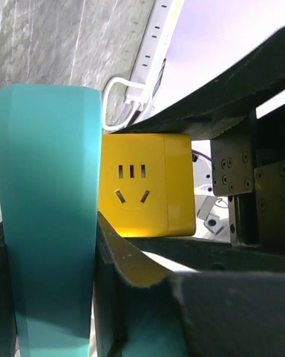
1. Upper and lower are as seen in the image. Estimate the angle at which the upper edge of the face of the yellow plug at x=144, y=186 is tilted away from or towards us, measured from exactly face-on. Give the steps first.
Normal (right, down, forward): [0.21, -0.14, -0.97]
Result: Away from us by 7°.
